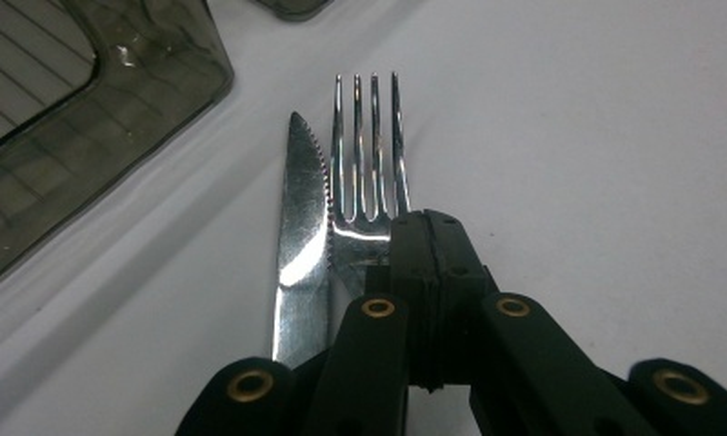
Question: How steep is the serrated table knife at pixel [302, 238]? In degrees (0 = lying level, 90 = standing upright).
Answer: 0°

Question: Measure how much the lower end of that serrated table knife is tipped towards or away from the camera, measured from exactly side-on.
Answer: 24° towards the camera

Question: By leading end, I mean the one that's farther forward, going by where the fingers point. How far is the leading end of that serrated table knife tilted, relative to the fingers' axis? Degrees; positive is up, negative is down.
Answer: 48

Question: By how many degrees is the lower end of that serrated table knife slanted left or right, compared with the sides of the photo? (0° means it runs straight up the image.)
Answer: 2° left

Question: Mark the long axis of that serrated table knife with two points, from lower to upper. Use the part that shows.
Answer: [299, 367] and [306, 114]

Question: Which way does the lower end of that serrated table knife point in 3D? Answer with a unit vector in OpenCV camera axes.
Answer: (0.04, 0.91, -0.41)

